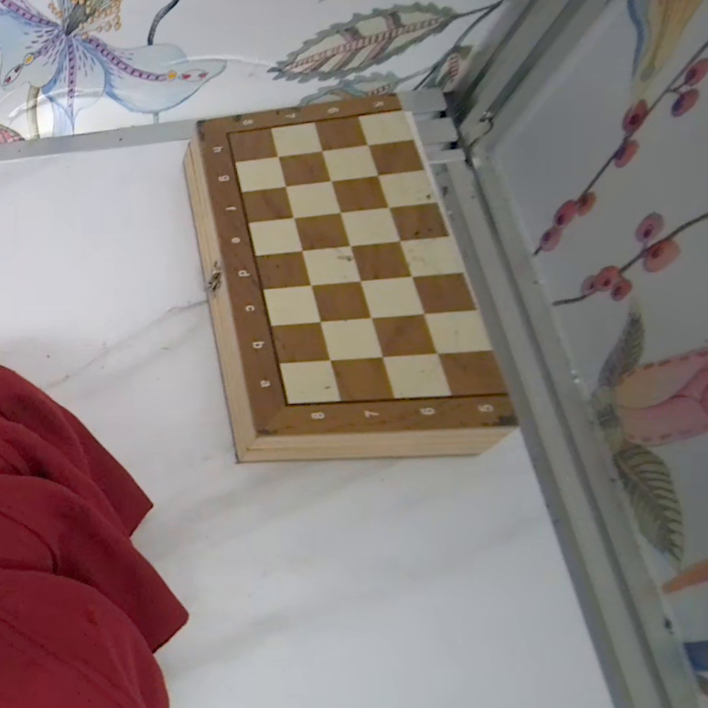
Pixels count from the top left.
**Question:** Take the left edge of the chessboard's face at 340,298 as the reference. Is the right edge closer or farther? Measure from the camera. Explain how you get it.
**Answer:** Normal (right, down, forward): x=0.38, y=-0.56, z=-0.73
Result: Farther.

